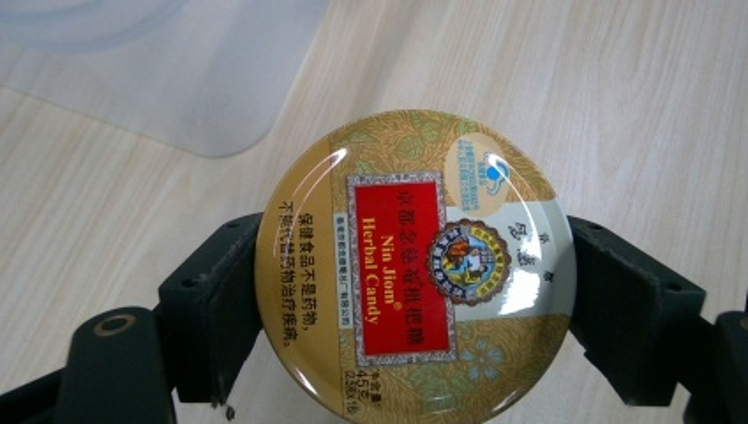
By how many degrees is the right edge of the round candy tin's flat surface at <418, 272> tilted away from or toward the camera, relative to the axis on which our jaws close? 0 deg
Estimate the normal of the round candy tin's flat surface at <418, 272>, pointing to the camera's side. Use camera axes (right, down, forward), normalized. x=0.00, y=-0.09, z=-1.00
